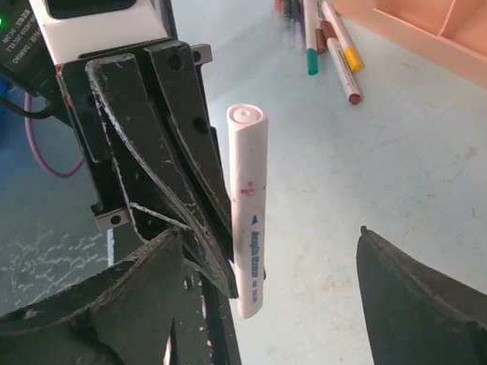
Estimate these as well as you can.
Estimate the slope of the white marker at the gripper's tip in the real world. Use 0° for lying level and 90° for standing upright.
57°
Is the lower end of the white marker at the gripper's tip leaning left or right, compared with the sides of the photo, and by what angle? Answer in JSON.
{"direction": "right", "degrees": 1}
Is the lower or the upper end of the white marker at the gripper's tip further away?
Lower
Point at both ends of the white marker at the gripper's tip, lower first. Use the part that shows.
column 251, row 317 and column 246, row 104
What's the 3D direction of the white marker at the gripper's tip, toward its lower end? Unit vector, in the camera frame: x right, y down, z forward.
x=0.02, y=0.68, z=0.73
